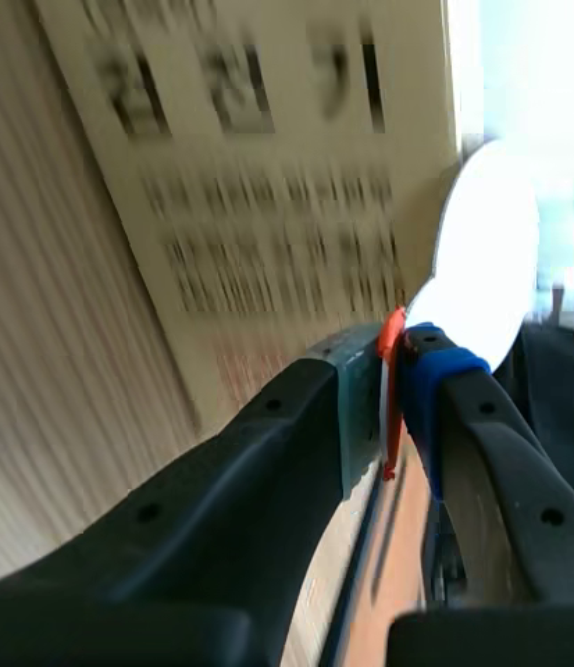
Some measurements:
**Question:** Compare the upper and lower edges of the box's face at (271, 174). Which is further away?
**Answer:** lower

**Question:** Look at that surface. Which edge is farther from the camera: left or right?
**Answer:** left

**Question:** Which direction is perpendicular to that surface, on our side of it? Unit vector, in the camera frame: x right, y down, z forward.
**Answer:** x=-0.35, y=0.56, z=-0.75

